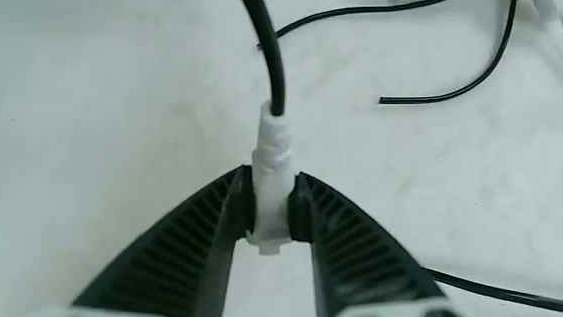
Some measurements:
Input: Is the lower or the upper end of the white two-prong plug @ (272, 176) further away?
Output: lower
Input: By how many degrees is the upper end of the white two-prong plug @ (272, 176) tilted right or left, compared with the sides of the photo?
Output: 3° right
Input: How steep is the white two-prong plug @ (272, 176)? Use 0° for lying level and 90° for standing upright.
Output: 51°
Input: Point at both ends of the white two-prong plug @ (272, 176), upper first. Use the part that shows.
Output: (276, 102) and (268, 254)
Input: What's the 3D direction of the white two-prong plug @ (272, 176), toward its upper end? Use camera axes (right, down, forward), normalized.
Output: (0.05, -0.87, -0.50)
